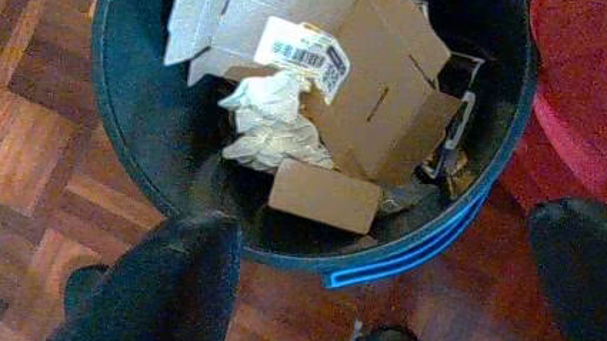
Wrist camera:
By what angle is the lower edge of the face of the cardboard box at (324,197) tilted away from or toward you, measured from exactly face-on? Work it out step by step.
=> Normal (right, down, forward): x=0.09, y=-0.07, z=-0.99
Result: 1° toward
